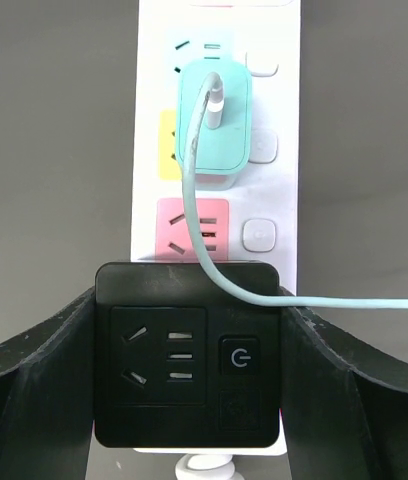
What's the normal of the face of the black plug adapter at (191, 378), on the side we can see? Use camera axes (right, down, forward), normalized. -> (0.03, -0.01, -1.00)
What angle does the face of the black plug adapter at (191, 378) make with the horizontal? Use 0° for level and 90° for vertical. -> 2°
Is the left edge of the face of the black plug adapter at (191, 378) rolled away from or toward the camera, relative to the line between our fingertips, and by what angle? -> 0°
